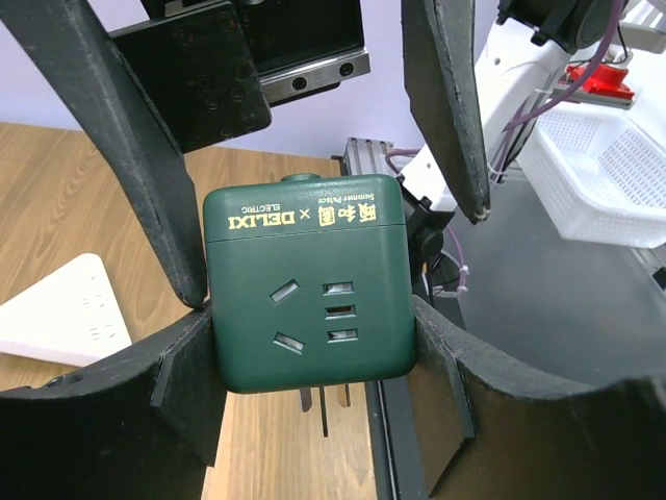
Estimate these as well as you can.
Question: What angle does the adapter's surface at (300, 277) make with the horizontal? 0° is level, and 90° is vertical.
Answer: 43 degrees

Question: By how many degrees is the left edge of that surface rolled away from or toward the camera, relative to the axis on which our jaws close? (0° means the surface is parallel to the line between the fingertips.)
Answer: Toward by 4 degrees

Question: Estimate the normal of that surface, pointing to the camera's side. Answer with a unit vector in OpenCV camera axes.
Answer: (0.06, -0.01, -1.00)

